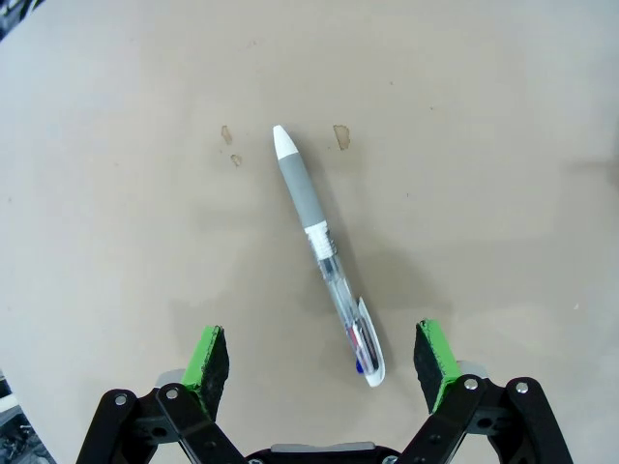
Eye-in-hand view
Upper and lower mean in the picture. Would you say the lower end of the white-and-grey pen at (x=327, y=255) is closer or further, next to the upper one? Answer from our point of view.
further
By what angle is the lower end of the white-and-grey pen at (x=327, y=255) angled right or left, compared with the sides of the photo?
right by 22 deg
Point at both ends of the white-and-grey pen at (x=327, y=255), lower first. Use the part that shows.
(x=379, y=384) and (x=274, y=126)
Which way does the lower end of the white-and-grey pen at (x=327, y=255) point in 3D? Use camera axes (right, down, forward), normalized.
x=0.38, y=0.92, z=0.09
